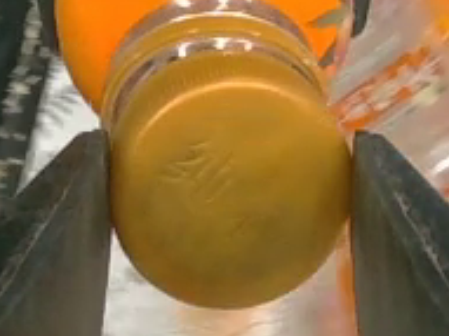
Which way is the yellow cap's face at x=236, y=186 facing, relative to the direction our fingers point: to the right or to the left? right
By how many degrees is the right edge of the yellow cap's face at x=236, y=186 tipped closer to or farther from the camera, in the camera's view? 9 degrees farther
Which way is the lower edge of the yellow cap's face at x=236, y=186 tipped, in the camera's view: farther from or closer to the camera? farther
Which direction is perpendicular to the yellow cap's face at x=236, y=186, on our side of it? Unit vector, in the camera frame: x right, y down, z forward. (0.13, 0.36, -0.93)
